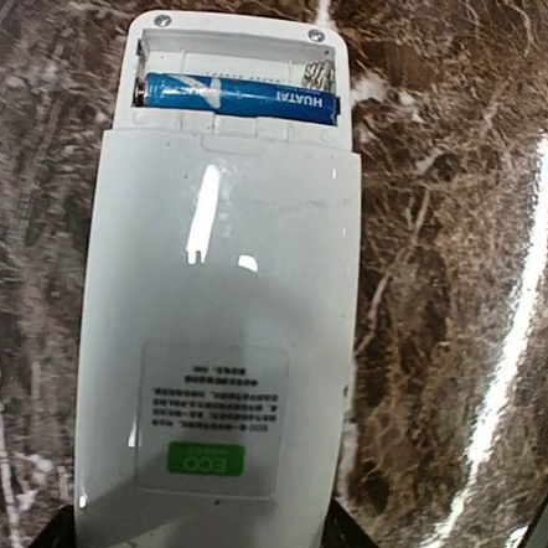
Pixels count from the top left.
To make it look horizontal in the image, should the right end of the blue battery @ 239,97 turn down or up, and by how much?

Turn it 6° up

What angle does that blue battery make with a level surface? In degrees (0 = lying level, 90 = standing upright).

26°

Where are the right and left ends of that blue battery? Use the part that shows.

339,112 and 138,90

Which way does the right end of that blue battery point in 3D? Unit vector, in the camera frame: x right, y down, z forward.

x=0.98, y=0.11, z=0.15

